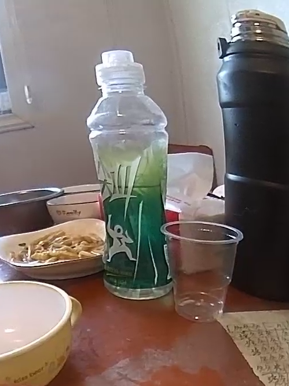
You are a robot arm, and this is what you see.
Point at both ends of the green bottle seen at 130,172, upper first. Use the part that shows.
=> 114,50 and 138,298
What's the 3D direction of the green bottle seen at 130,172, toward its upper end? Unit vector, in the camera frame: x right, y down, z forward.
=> [-0.04, -1.00, -0.06]
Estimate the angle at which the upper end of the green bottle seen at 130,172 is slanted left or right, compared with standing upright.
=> 0 degrees.
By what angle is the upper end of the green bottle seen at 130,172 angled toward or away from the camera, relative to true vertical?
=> 5 degrees away.
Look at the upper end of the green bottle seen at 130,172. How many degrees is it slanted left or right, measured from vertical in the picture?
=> 5 degrees left.
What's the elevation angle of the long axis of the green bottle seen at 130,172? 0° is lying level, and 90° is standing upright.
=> 85 degrees.
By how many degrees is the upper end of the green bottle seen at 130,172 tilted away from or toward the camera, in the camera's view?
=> 0 degrees.
